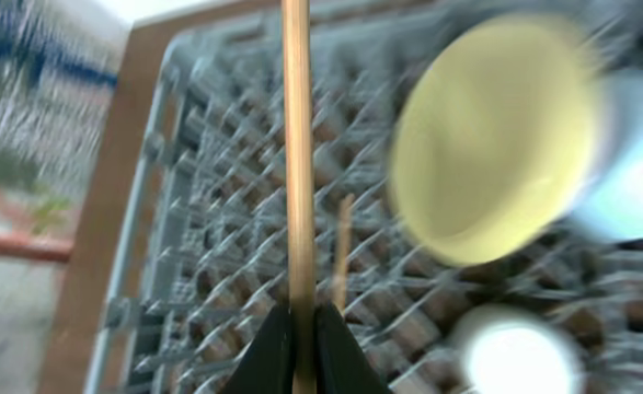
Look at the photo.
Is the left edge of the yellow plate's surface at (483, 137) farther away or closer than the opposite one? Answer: Farther away.
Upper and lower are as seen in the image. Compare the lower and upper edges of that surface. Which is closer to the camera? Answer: Lower.
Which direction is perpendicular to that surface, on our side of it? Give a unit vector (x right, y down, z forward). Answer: x=-0.93, y=-0.18, z=-0.32
